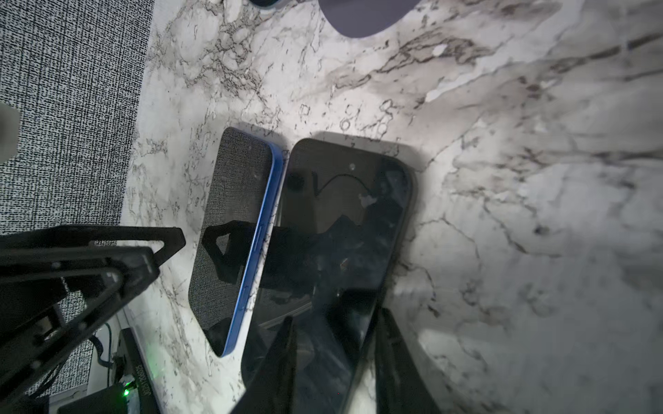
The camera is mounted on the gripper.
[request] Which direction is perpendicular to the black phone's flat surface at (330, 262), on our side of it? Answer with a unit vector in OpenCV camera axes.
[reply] [-0.58, -0.04, -0.81]
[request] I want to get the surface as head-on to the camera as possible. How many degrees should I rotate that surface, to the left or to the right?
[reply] Turn it 36° to the right.
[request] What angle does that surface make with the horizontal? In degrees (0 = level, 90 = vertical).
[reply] 1°.
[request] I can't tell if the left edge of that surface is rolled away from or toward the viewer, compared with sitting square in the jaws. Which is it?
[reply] Away from the viewer.
